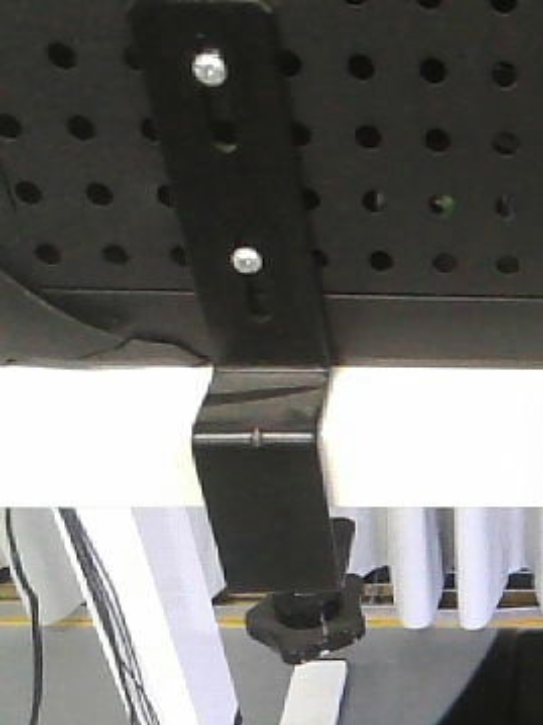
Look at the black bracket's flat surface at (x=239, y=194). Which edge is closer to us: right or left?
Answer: Right.
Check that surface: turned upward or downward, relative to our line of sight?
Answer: Down.
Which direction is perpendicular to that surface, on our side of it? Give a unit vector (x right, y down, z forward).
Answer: (-0.19, 0.53, -0.83)
